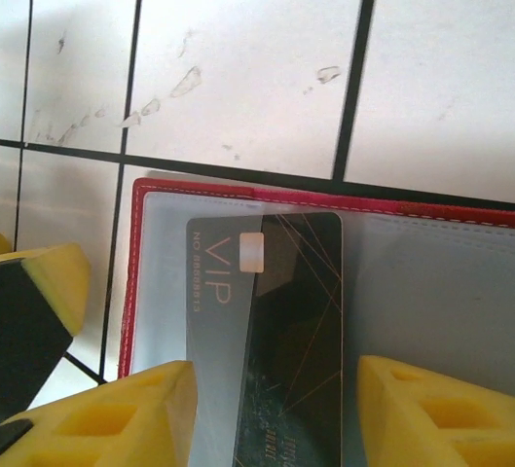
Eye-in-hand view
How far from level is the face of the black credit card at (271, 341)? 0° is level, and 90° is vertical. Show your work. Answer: Normal (right, down, forward): x=-0.62, y=0.02, z=-0.78
Up: x=-0.61, y=0.01, z=-0.79
Result: 1 degree
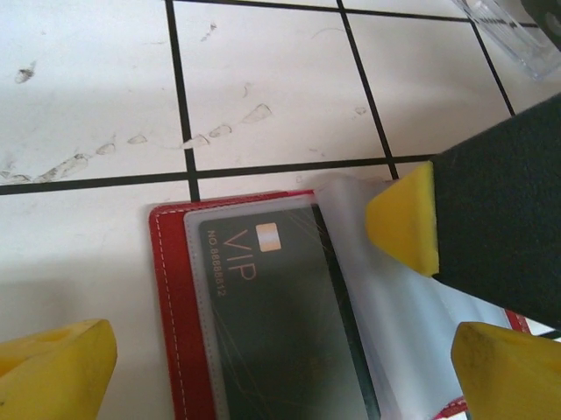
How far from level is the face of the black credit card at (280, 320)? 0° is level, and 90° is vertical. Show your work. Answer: Normal (right, down, forward): x=0.25, y=-0.33, z=-0.91
Up: x=0.26, y=-0.32, z=-0.91
Result: 1 degree
